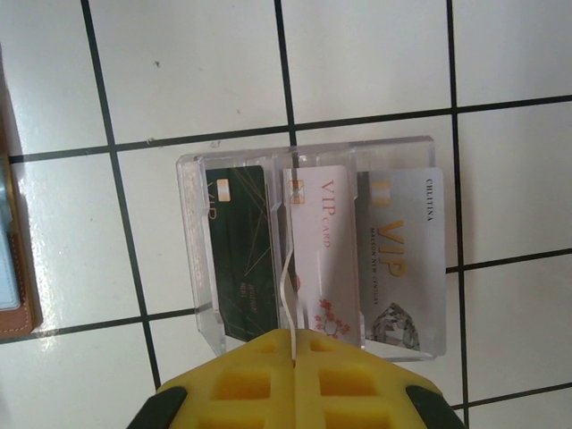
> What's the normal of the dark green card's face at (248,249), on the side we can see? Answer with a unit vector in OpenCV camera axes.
[-0.41, 0.18, -0.89]
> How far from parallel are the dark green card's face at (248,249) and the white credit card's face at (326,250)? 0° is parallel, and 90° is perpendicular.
2°
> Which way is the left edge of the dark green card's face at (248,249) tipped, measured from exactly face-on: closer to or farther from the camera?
farther
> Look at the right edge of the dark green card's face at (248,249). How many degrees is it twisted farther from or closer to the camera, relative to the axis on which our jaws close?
24° closer
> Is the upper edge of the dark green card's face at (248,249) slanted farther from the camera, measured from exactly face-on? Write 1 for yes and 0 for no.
0
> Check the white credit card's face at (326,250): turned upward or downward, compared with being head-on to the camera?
down
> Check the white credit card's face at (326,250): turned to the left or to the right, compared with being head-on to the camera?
left
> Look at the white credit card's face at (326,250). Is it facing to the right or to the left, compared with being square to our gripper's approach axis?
left
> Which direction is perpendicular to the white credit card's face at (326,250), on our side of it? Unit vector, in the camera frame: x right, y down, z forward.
[-0.44, 0.17, -0.88]
